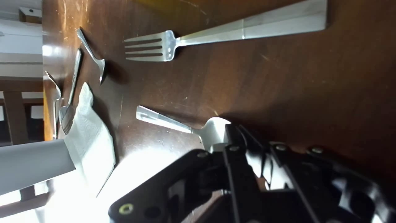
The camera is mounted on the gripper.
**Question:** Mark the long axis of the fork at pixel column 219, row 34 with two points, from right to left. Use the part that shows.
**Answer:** column 326, row 13 and column 124, row 53

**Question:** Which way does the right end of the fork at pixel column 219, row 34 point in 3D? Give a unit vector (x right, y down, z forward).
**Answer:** (0.73, 0.07, -0.68)

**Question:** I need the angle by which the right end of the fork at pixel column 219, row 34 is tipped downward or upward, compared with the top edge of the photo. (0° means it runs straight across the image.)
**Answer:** Upward by 11 degrees.

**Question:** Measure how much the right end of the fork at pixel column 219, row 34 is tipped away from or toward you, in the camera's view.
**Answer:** Toward me by 44 degrees.

